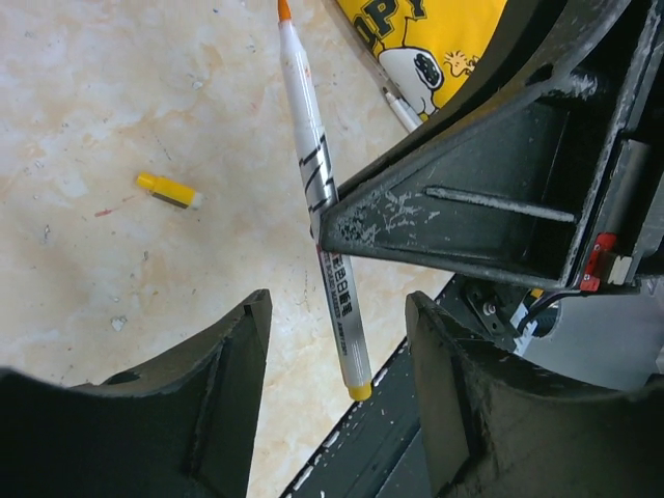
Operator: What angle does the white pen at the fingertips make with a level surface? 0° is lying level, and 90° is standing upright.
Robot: 14 deg
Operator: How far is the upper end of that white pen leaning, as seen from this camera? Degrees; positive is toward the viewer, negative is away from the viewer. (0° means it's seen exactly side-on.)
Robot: 13
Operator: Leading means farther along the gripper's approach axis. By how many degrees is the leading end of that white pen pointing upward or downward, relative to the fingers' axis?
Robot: up by 57 deg
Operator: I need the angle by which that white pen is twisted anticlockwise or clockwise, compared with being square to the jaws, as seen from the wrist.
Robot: anticlockwise by 12 deg
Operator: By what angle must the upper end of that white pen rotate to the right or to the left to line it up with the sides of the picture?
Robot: turn it right by 11 deg
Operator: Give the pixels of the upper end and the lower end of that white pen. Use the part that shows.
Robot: <281, 0> and <362, 400>
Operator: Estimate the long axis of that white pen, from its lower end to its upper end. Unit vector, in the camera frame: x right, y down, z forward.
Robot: x=-0.19, y=-0.94, z=-0.28
